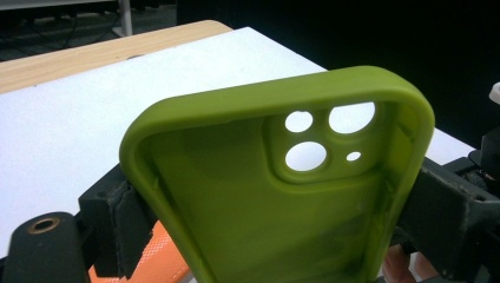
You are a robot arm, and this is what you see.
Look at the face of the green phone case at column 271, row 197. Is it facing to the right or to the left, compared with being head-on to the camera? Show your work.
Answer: Normal (right, down, forward): x=0.08, y=0.48, z=-0.87
Result: to the right
